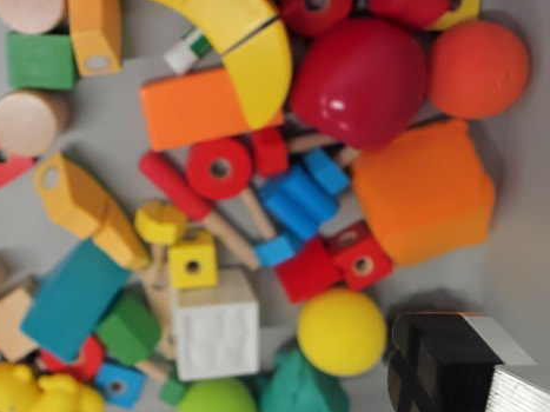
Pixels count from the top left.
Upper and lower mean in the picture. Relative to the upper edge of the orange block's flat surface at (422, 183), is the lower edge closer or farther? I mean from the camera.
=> closer
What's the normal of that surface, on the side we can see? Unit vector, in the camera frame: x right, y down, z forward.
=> [0.01, -0.16, -0.99]
